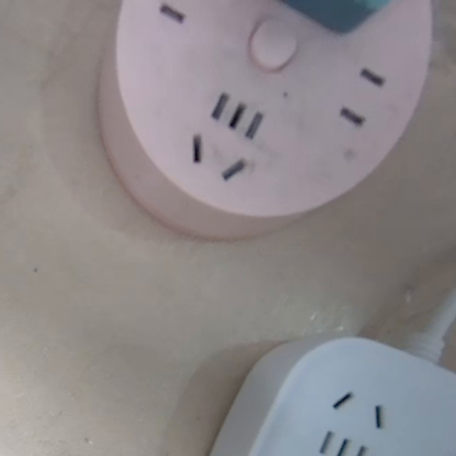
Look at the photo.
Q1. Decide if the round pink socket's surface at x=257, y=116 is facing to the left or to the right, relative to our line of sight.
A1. Right.

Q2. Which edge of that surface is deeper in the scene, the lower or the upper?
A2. Upper.

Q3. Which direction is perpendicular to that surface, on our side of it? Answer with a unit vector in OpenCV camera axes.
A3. [0.40, -0.22, -0.89]

